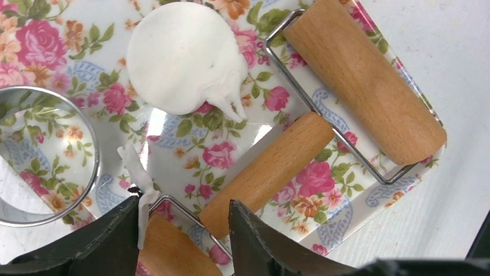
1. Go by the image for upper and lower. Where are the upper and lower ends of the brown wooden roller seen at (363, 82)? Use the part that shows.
(301, 12) and (428, 156)
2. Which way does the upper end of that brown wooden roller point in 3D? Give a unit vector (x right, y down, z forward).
x=-0.69, y=-0.72, z=-0.13
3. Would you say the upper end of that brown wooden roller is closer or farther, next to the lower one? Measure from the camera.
closer
